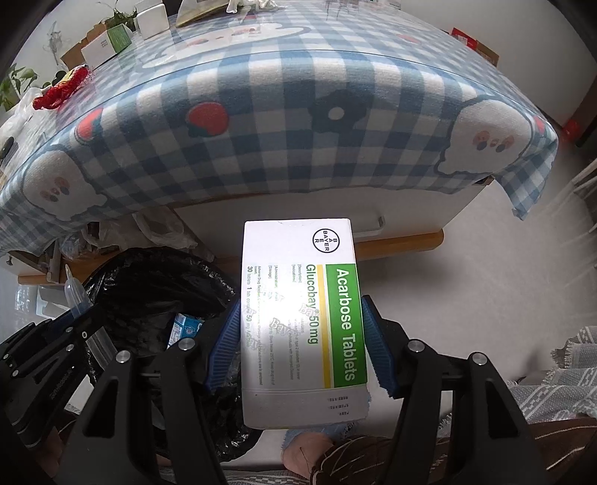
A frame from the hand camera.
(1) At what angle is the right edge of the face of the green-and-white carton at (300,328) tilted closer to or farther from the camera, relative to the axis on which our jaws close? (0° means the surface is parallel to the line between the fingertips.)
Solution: 1 degree farther
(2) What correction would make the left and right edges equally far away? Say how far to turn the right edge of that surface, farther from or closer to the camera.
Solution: 0 degrees
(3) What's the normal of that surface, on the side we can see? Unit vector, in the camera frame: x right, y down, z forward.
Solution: [0.00, -0.44, -0.90]
